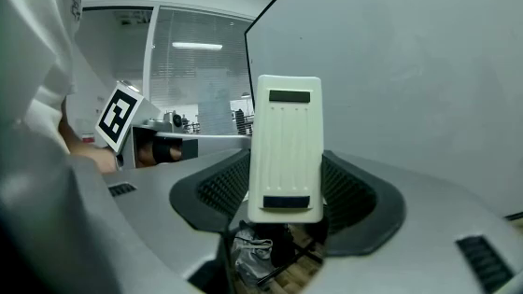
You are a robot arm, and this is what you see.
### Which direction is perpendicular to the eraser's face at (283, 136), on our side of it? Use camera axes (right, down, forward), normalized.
x=-0.08, y=0.17, z=-0.98

